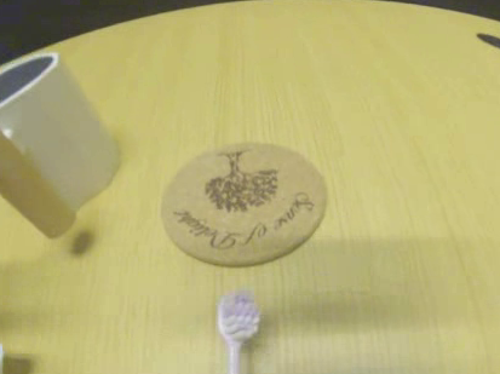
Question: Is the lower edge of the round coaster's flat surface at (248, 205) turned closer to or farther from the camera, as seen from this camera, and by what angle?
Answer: Closer by 39 degrees

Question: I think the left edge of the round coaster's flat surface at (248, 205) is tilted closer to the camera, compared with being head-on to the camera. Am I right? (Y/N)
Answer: N

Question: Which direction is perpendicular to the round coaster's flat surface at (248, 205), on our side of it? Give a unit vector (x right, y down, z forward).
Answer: [-0.11, -0.66, -0.74]

